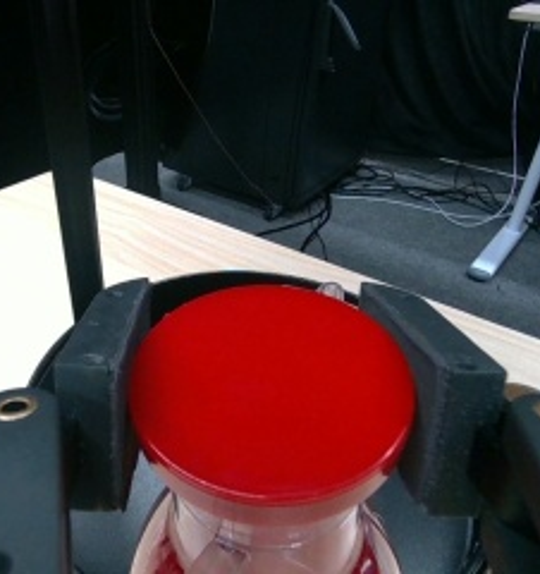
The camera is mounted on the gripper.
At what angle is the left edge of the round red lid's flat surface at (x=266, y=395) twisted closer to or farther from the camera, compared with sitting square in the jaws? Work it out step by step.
Normal (right, down, forward): x=0.07, y=-0.79, z=-0.61
Line between the fingertips: x=0.99, y=0.01, z=0.13
Result: farther by 1°
